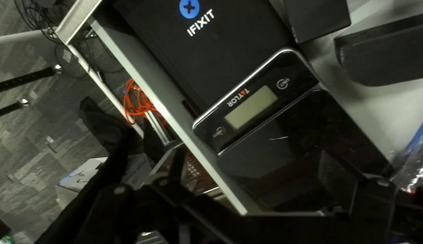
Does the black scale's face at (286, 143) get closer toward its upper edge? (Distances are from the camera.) yes
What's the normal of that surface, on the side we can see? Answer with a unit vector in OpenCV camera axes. [-0.23, 0.42, -0.88]
